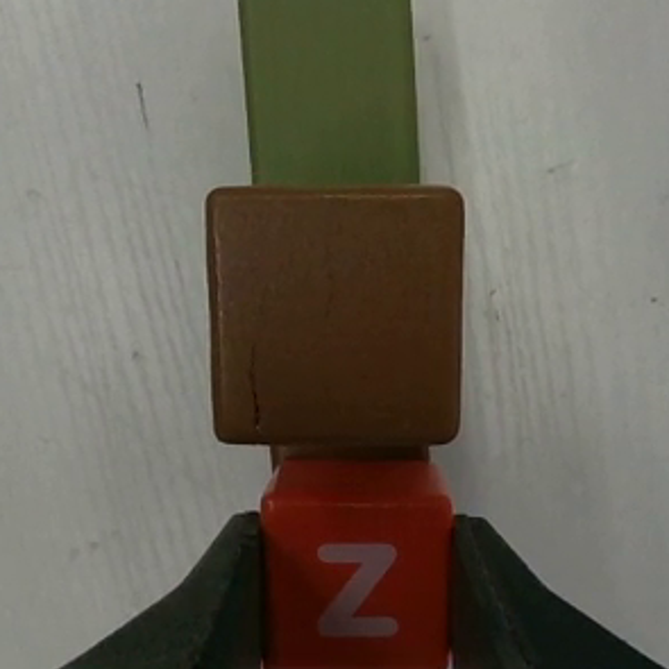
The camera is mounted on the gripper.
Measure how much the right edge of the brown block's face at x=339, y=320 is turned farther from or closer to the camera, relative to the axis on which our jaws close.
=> 1 deg closer
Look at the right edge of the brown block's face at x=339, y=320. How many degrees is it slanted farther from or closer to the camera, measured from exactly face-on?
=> 4 deg closer
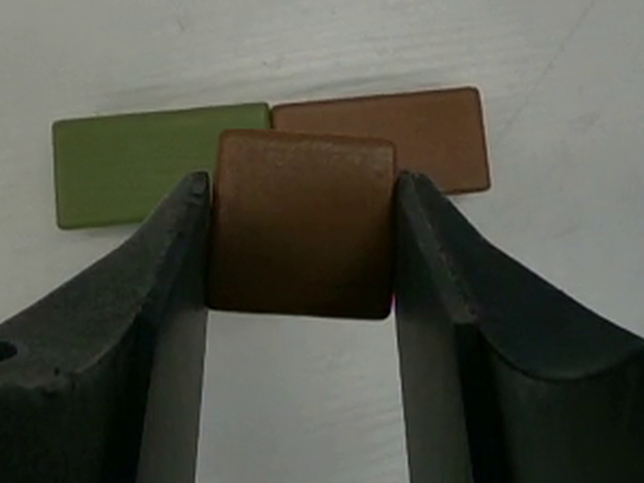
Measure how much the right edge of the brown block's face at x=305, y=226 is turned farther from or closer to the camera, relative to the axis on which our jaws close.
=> 2 deg farther
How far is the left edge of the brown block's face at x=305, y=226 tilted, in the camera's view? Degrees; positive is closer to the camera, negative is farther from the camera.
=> 2
